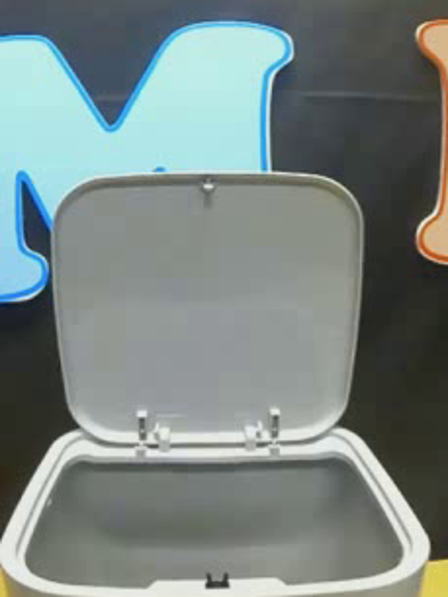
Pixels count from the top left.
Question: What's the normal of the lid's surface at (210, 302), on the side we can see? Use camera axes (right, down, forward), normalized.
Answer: (0.03, 0.21, -0.98)

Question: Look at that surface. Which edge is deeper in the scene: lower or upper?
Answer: the lower edge

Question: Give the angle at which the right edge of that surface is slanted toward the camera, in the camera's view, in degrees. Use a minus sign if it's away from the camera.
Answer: -1

